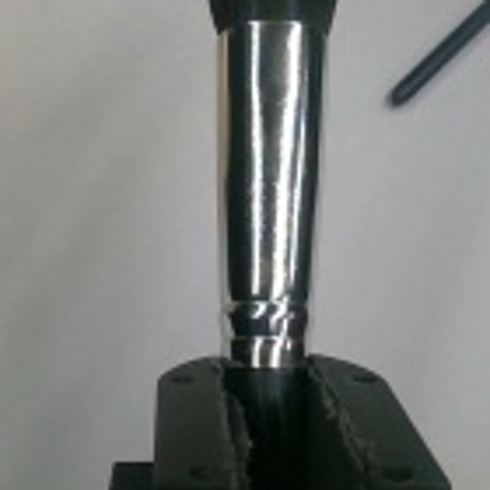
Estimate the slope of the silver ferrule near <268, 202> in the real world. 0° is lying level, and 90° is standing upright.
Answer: 21°
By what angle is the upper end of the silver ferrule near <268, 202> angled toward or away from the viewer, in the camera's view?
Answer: 8° away
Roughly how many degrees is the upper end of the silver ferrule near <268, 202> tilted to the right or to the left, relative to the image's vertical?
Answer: 1° right
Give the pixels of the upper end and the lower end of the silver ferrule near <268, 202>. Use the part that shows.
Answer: <272, 22> and <263, 366>
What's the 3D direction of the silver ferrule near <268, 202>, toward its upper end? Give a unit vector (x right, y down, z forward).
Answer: (0.02, -1.00, 0.08)
